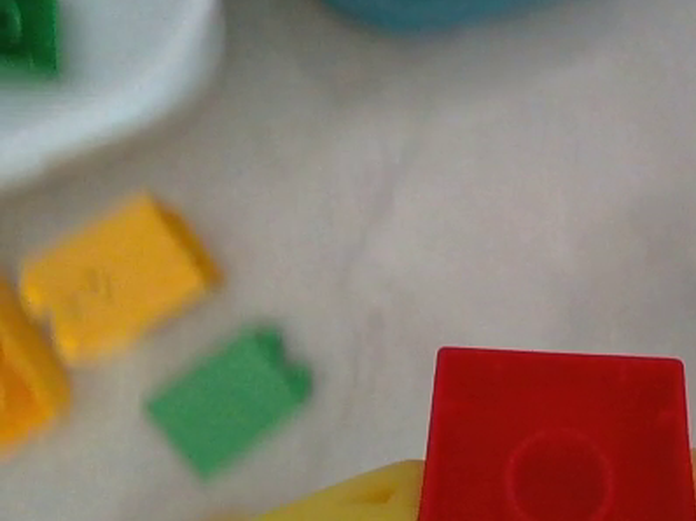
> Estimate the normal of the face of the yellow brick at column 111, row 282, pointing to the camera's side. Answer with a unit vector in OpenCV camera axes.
[-0.06, -0.04, -1.00]
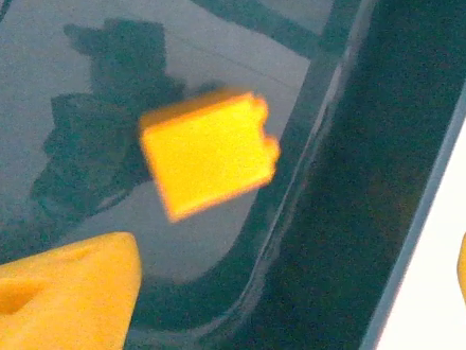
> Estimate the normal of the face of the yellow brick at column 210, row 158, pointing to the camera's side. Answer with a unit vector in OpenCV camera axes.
[0.21, 0.26, -0.94]
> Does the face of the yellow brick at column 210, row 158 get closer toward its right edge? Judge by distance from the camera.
no
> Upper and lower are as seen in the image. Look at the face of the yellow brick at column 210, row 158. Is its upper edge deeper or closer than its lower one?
closer
